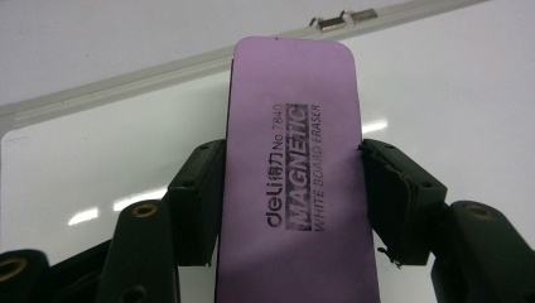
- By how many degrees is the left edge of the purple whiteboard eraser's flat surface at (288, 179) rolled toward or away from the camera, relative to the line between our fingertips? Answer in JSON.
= {"direction": "toward", "degrees": 3}
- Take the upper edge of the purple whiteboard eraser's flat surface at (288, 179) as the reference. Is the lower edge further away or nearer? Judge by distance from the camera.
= nearer
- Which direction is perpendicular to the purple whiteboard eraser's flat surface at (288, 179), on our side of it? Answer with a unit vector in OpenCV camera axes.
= (0.06, -0.35, -0.94)
